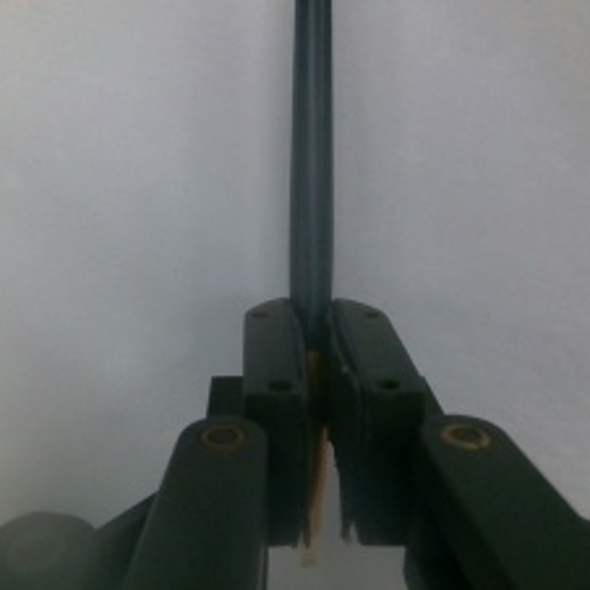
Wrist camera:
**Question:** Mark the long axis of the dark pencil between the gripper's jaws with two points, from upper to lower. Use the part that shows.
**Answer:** <313, 0> and <310, 353>

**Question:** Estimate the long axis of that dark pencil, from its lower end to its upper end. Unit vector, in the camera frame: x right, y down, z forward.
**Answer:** x=0.01, y=-1.00, z=-0.01

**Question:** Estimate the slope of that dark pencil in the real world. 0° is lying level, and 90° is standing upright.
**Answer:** 0 degrees

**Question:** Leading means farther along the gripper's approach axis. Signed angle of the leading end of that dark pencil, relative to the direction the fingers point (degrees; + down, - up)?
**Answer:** -74

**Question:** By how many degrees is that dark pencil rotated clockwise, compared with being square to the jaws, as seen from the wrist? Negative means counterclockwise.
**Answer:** 0

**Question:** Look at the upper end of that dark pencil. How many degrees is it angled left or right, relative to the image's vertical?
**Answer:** 1 degree right

